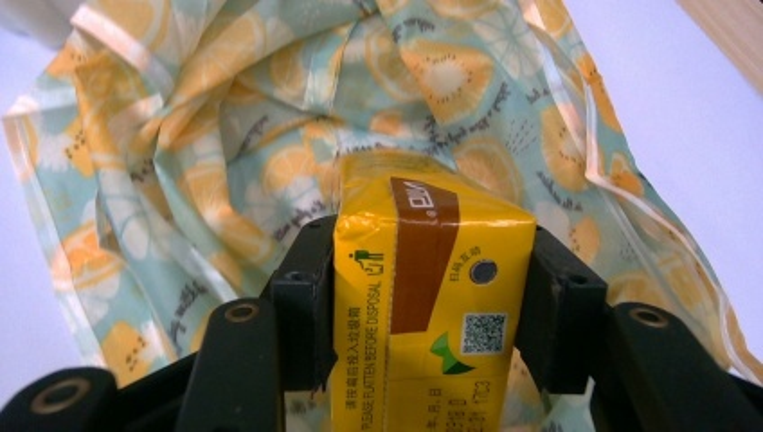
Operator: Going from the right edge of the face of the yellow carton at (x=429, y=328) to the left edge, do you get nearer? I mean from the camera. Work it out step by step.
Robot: Normal (right, down, forward): x=0.08, y=0.25, z=-0.96
Result: Yes.
